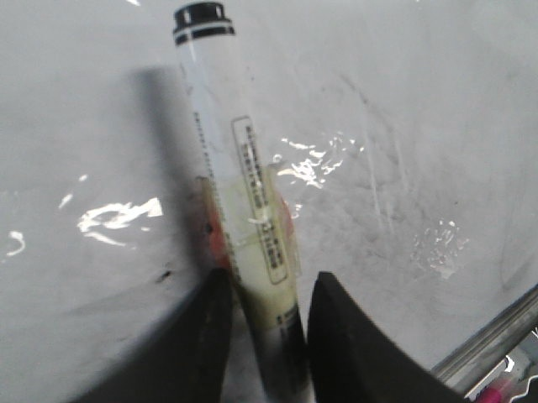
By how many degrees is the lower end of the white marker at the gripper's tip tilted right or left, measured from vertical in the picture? 15 degrees right
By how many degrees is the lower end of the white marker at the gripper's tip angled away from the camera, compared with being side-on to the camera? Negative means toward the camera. 16
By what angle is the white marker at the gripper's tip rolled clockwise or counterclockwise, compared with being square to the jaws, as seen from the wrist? 17 degrees counterclockwise
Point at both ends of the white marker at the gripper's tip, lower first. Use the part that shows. [298, 401] and [190, 4]
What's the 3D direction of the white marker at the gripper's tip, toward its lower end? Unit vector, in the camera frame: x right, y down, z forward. (0.24, 0.94, 0.25)
